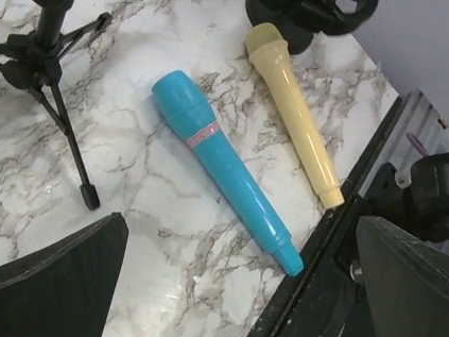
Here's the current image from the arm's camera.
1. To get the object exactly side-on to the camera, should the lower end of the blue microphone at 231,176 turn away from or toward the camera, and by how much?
Turn it toward the camera by 8°.
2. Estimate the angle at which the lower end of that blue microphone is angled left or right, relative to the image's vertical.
Right by 35°.
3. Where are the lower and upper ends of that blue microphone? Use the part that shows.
298,273 and 162,77
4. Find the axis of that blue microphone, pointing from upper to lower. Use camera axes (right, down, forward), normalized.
x=0.57, y=0.82, z=0.10
